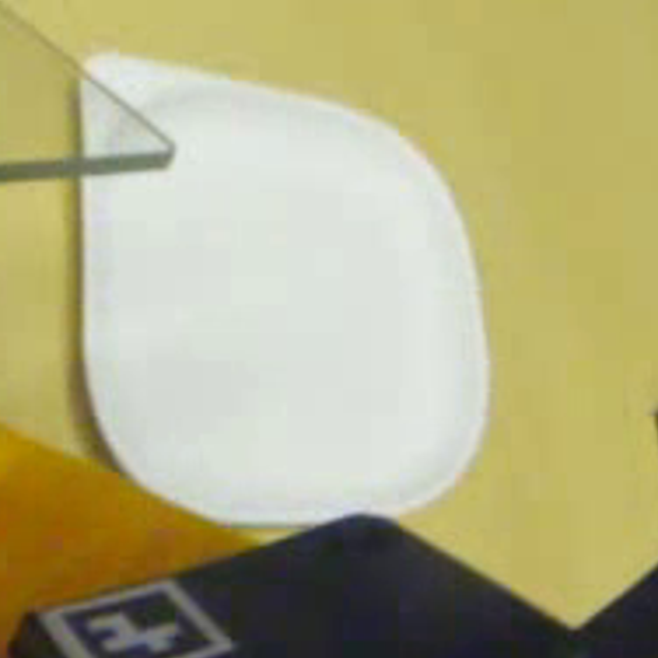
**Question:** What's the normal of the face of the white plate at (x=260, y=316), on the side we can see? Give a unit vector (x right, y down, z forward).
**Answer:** x=0.64, y=-0.32, z=-0.70

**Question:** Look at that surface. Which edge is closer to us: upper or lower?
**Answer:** the lower edge

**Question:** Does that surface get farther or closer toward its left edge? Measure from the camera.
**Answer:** closer

